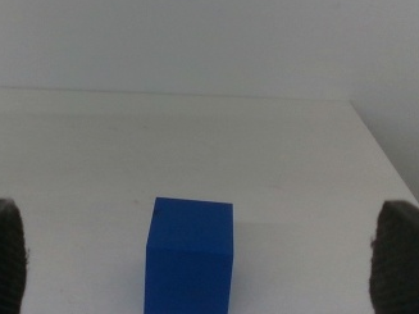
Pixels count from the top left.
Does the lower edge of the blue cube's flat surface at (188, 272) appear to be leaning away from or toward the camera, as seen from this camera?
away from the camera
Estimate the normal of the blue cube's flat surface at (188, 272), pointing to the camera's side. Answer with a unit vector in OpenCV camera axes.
x=-0.02, y=0.49, z=-0.87
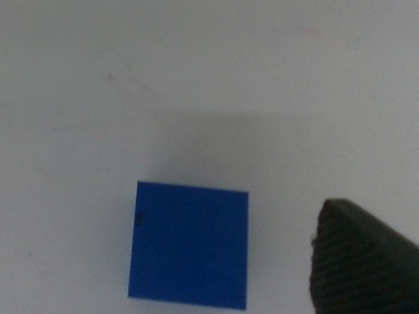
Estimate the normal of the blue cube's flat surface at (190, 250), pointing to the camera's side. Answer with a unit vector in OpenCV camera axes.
x=0.12, y=-0.26, z=-0.96
